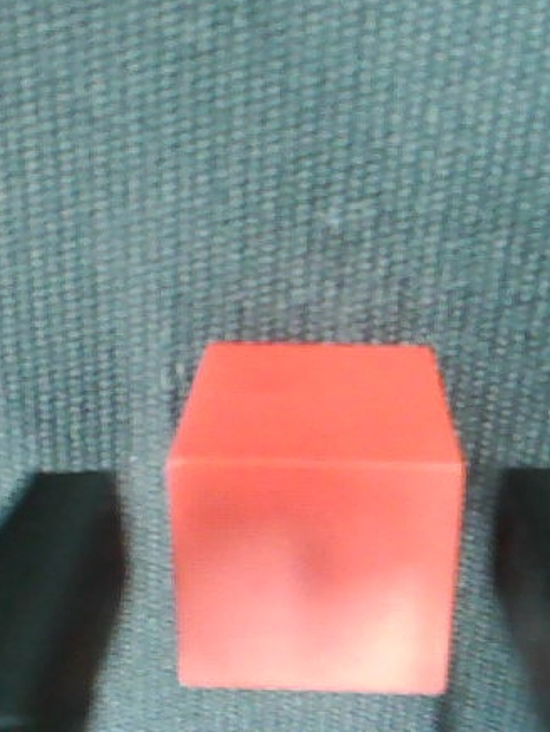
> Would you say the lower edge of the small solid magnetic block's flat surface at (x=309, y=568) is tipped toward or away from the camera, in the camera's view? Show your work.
Normal (right, down, forward): x=-0.10, y=0.41, z=-0.91
Result: away
